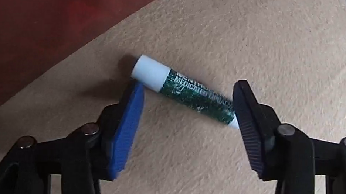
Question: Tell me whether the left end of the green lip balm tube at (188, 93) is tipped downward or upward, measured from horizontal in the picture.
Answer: Up.

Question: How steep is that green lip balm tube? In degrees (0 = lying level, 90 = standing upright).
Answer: 1°.

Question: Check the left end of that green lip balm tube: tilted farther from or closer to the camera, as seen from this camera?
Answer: Closer.

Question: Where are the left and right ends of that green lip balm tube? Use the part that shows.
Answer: (134, 64) and (243, 120)

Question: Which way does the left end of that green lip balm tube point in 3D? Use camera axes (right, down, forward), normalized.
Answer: (-0.88, -0.47, -0.11)

